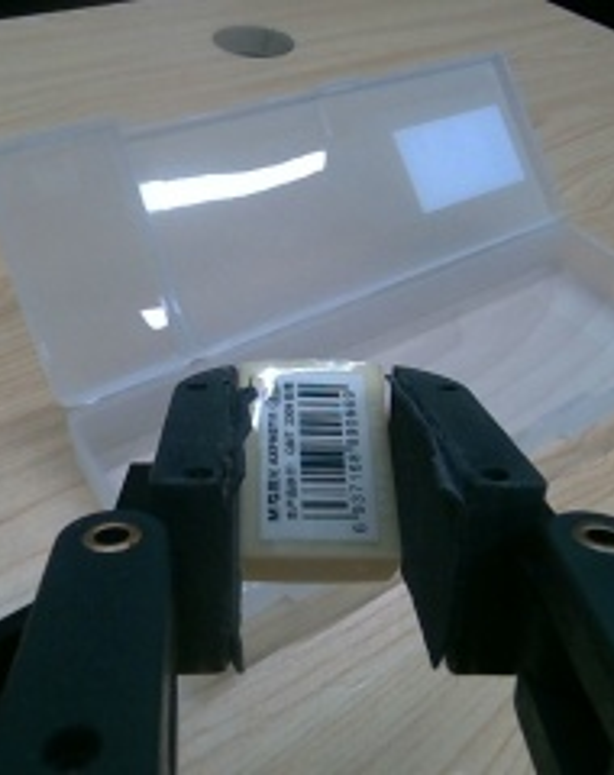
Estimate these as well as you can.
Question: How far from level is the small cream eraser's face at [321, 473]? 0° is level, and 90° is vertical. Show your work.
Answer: Normal (right, down, forward): x=0.06, y=-0.61, z=-0.79
Up: x=0.14, y=-0.68, z=-0.72
Result: 7°

